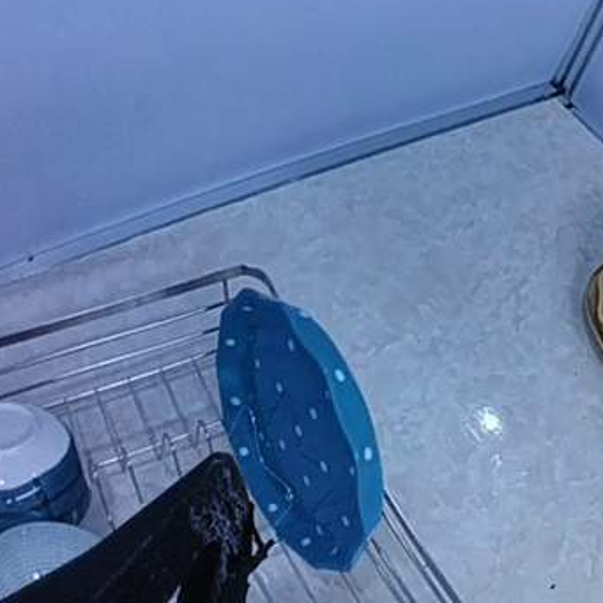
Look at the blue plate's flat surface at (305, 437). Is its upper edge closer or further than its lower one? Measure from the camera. closer
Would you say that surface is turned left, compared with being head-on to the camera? yes
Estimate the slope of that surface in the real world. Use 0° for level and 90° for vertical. 77°
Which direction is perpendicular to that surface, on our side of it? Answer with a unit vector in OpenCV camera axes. (-0.88, 0.17, -0.45)
